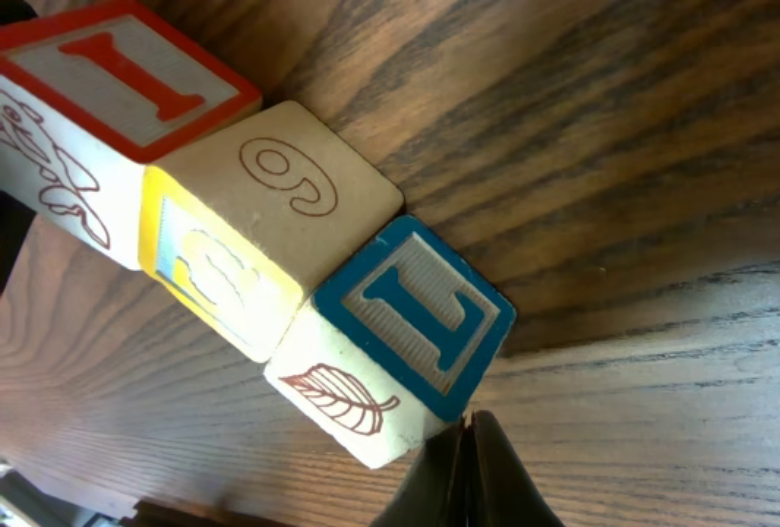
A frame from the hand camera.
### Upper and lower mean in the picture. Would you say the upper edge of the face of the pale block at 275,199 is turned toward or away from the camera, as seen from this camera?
Away from the camera

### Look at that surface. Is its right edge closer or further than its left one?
Further

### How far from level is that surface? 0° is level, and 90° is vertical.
85°

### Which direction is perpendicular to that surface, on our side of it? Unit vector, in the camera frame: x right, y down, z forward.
[0.39, -0.45, -0.80]

